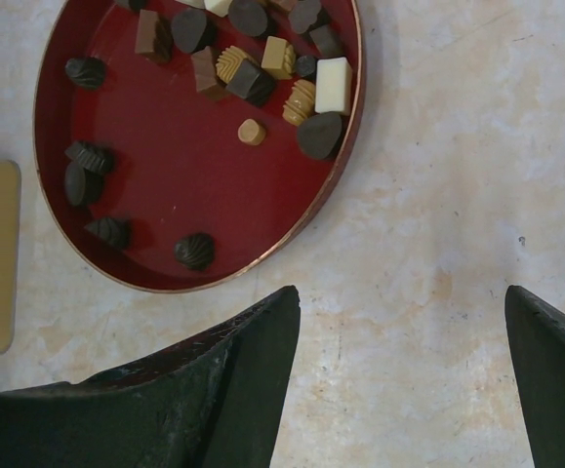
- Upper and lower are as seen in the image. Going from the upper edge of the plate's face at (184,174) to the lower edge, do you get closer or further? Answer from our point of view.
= Closer.
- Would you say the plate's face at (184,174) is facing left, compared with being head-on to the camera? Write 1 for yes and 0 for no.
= 1
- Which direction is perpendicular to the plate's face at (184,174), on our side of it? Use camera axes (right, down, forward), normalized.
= (-0.56, -0.08, -0.82)
